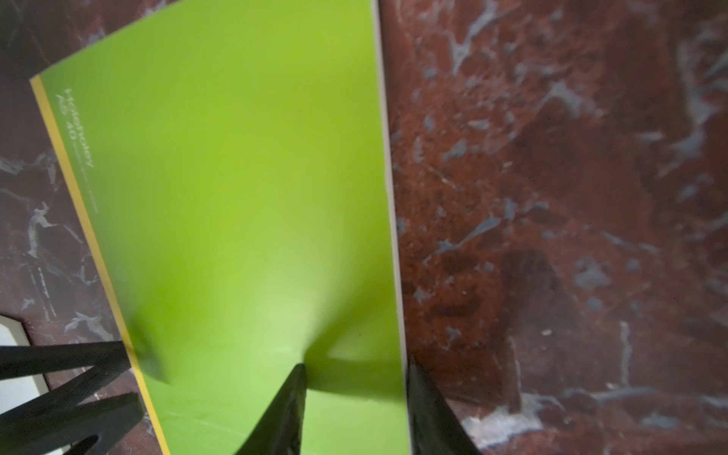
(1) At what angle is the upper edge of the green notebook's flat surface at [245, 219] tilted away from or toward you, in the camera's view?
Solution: toward by 16 deg
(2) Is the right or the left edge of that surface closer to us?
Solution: right
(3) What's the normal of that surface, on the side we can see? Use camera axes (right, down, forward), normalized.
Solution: (-0.25, 0.24, -0.94)
